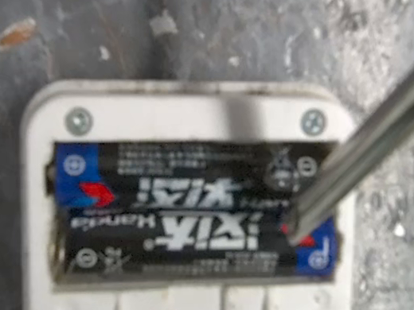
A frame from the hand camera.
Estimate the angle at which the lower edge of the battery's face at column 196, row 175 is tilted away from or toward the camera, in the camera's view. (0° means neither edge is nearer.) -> 7° away from the camera.
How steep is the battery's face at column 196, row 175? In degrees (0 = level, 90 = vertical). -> 3°.
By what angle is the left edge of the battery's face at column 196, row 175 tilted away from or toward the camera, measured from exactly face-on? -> 9° toward the camera.
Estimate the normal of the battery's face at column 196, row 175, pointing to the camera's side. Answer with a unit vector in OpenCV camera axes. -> [0.17, 0.09, -0.98]
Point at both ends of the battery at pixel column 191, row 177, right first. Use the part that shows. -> column 333, row 174 and column 51, row 179
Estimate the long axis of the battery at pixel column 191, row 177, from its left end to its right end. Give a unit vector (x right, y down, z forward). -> [0.98, -0.01, 0.17]
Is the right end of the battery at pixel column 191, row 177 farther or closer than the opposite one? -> Farther.
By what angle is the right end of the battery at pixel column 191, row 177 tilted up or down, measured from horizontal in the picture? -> 1° up.
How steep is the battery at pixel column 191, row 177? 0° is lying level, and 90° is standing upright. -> 1°.
